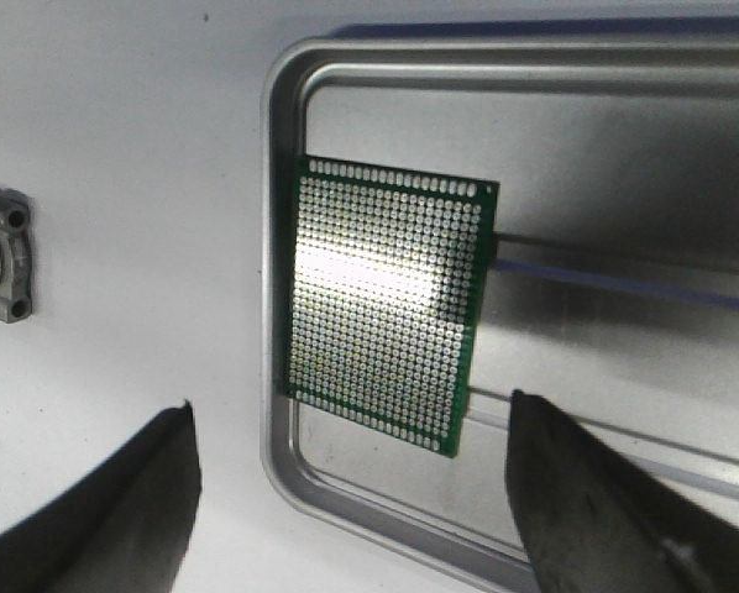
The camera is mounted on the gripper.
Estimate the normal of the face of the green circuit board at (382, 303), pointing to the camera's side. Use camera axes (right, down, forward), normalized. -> x=-0.46, y=0.26, z=-0.85
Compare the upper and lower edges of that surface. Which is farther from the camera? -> The lower edge.
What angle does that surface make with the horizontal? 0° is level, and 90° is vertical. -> 1 degree.
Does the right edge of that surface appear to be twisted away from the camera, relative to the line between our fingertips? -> Nope.
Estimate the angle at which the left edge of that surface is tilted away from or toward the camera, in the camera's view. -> 27 degrees away from the camera.
